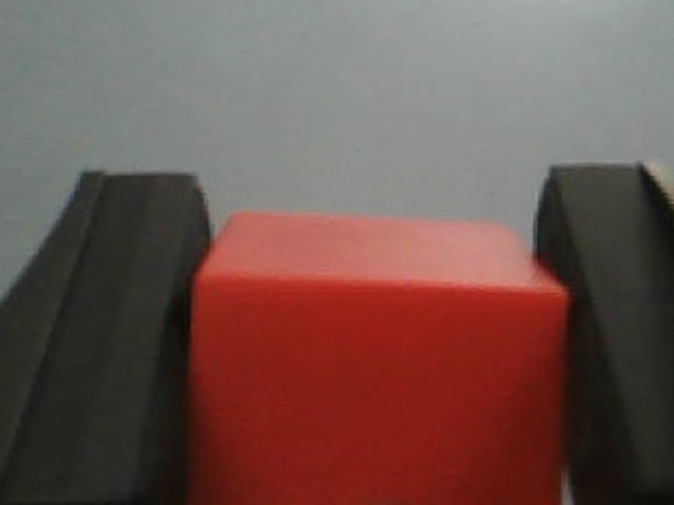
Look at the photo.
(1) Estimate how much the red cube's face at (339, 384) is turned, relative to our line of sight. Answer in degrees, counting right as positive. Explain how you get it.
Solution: Normal (right, down, forward): [-0.01, 0.47, -0.88]
Result: 0
